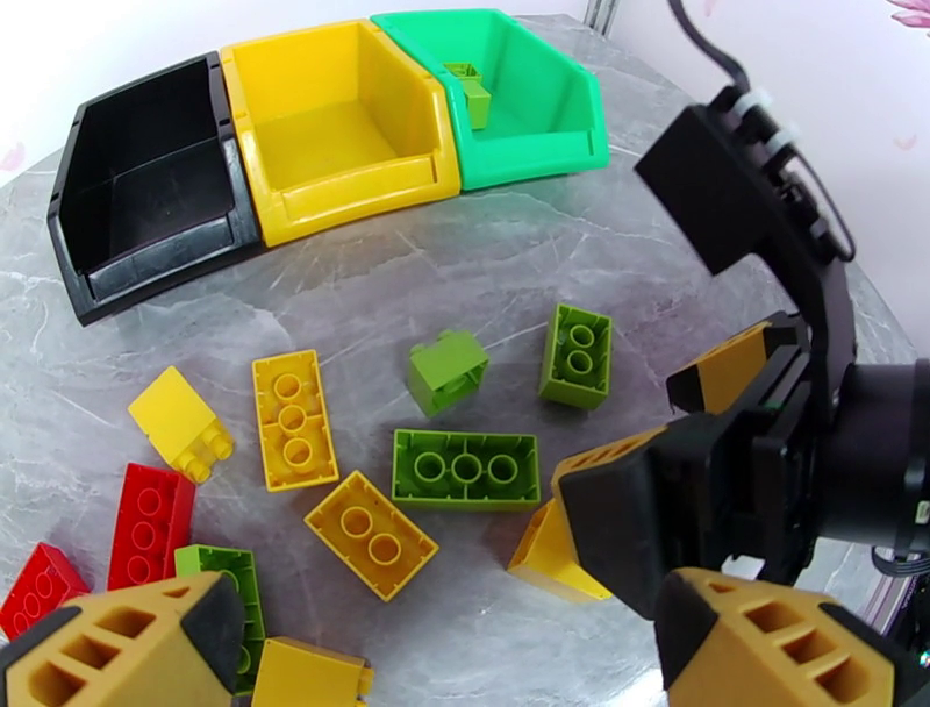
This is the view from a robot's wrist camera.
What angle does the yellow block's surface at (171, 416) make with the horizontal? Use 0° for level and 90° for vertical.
0°
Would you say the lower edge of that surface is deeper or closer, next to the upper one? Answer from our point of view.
closer
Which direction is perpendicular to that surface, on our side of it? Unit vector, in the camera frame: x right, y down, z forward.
[0.14, -0.49, -0.86]
